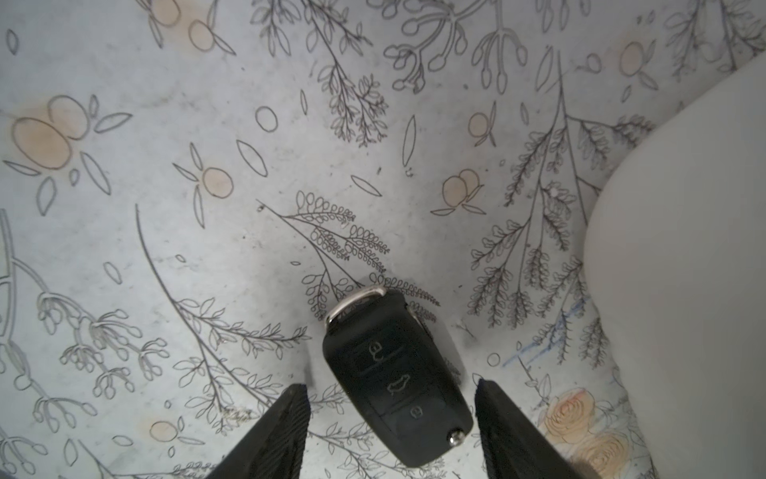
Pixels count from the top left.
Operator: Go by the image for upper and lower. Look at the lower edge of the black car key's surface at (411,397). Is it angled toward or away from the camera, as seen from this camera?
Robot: Away.
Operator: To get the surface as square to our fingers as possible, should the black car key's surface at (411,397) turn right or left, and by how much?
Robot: Turn it 8 deg left.
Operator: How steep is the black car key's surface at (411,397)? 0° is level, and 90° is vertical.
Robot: 1 deg.
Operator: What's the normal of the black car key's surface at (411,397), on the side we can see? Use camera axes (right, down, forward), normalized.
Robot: x=0.12, y=0.28, z=-0.95
